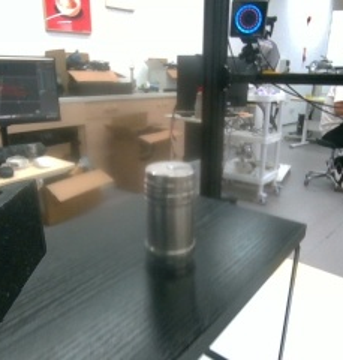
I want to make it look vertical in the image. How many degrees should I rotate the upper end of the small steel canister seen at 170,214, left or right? turn it 5 degrees right
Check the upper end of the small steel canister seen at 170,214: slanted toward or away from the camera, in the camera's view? toward
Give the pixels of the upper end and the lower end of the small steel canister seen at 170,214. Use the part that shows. 165,161 and 175,268
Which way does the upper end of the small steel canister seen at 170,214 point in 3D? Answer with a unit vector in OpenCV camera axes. x=-0.08, y=-0.95, z=-0.30
